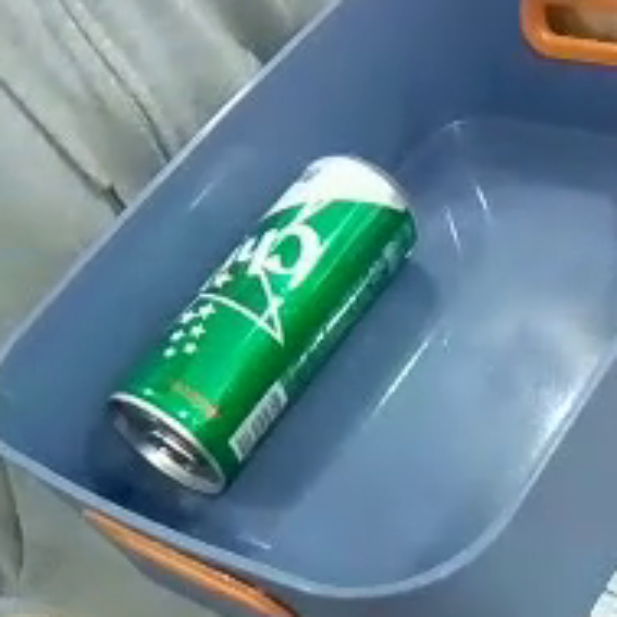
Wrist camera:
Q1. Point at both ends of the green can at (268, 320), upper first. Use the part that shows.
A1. (388, 177) and (152, 465)

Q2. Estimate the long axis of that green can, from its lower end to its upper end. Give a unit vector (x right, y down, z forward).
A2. x=0.56, y=-0.70, z=0.45

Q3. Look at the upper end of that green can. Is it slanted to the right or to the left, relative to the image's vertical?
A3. Right.

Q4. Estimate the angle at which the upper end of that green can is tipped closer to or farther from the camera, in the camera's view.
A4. Farther by 26 deg.

